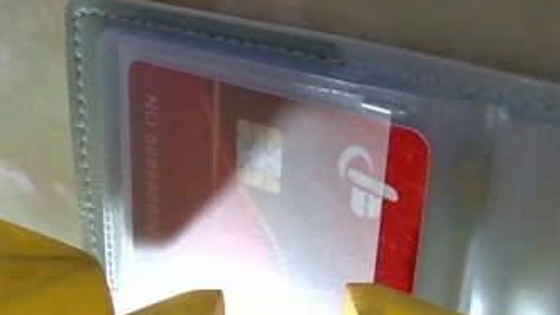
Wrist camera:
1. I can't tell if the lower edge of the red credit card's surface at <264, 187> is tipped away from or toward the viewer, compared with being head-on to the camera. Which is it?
Away
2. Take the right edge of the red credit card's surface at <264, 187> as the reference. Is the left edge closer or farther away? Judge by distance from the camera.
Farther away
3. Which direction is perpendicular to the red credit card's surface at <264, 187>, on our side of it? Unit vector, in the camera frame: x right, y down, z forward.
x=-0.55, y=0.34, z=-0.76
